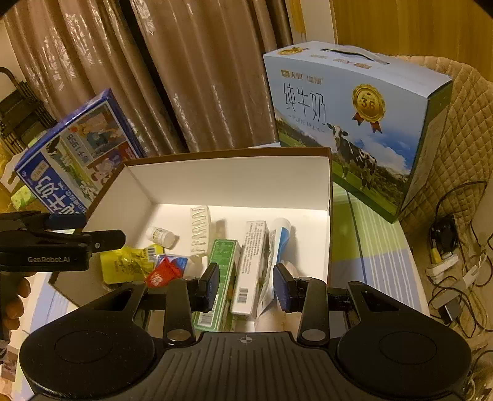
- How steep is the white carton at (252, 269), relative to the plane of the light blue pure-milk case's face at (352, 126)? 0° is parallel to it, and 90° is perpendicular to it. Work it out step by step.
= Ends: lower (243, 318); upper (260, 220)
Axis, upper to lower (right, down, forward): [-0.17, 0.74, -0.65]
Other normal: [-0.82, 0.53, -0.23]
Result: 43°.
